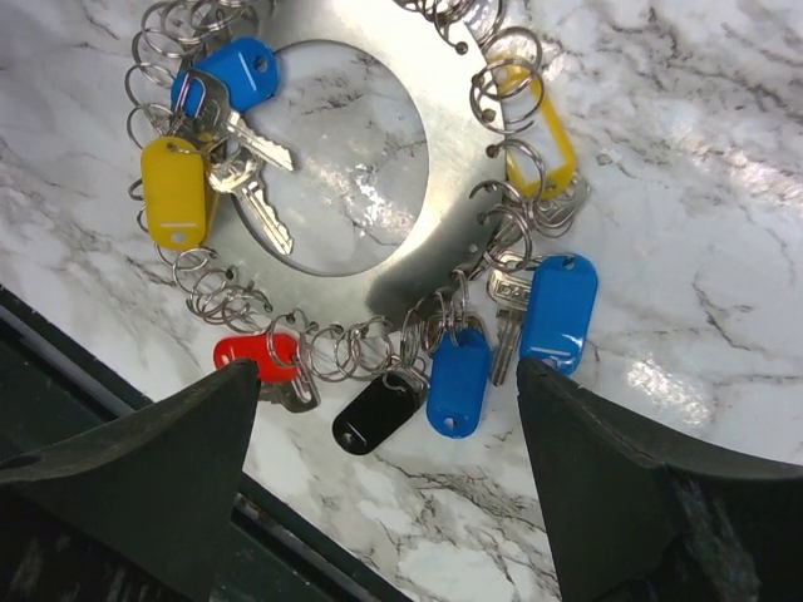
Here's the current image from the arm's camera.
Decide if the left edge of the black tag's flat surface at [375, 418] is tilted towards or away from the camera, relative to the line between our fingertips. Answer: Away.
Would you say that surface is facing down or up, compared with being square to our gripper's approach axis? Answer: Up.
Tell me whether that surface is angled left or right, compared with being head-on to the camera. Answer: Left.
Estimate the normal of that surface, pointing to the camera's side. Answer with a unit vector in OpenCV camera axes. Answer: (-0.37, 0.27, -0.89)
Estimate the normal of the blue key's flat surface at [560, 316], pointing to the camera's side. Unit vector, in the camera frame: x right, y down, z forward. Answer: (-0.27, 0.30, -0.92)
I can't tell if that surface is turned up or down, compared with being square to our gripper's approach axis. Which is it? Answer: Up.
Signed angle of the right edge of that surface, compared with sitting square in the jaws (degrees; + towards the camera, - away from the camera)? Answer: 16
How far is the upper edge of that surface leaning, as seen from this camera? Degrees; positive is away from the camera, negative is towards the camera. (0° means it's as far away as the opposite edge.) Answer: -19
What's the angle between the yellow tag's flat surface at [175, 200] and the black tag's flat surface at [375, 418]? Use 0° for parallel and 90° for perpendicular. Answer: 46 degrees.
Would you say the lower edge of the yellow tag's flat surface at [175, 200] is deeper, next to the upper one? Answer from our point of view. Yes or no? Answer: Yes.
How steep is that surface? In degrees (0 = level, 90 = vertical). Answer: 43 degrees.
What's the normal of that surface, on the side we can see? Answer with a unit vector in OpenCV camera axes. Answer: (0.35, 0.54, -0.76)
